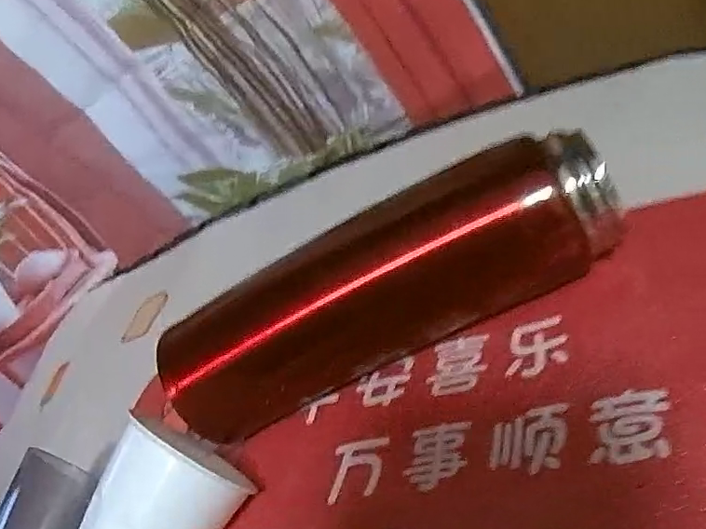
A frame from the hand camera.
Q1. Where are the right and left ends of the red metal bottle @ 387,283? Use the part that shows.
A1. 608,174 and 176,412

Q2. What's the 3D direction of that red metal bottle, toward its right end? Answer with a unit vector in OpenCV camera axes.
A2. x=0.82, y=-0.49, z=-0.28

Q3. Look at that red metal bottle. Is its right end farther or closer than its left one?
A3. closer

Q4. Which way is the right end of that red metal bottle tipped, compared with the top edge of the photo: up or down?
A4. up

